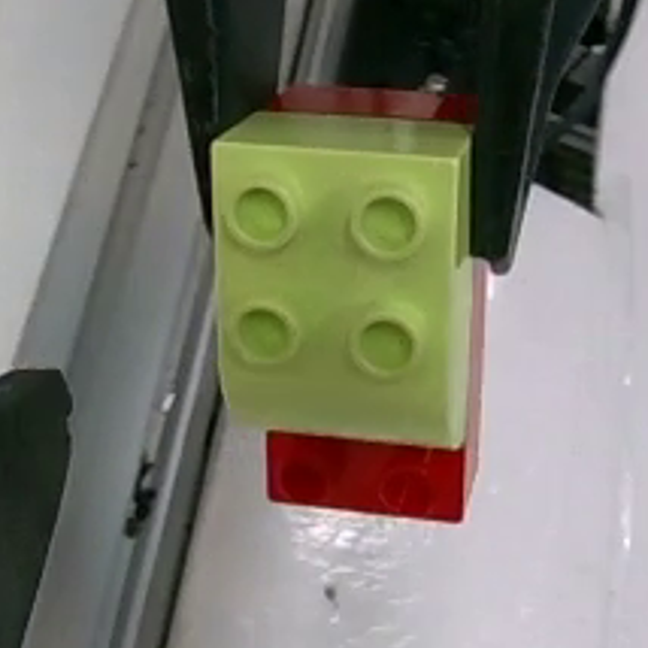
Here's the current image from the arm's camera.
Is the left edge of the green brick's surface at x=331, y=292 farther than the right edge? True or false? true
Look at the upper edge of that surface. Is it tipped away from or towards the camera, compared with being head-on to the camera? towards
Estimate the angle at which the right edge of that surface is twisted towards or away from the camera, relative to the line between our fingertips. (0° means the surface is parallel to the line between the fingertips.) towards by 4 degrees
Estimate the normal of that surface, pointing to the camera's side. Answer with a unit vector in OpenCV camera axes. [-0.16, 0.36, -0.92]
